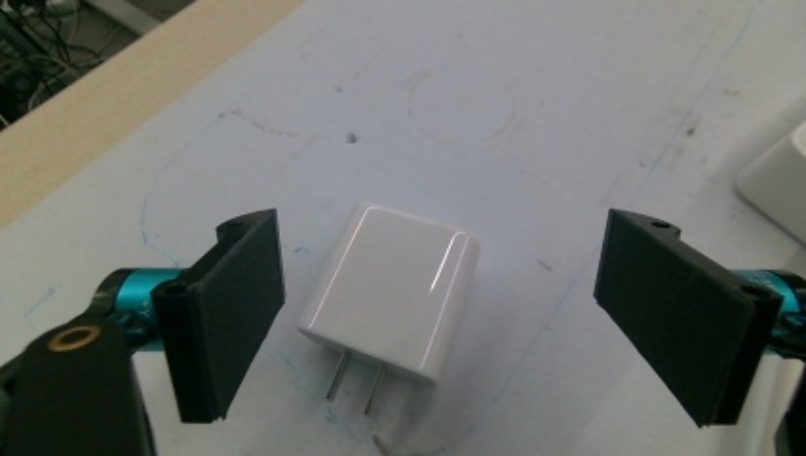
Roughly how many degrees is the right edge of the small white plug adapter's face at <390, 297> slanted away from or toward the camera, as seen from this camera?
Toward by 4°.
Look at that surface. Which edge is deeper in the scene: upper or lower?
Upper.
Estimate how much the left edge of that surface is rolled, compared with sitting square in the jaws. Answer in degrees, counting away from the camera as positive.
3
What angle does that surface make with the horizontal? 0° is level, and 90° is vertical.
1°.
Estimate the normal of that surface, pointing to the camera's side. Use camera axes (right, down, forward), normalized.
(-0.05, -0.42, -0.90)
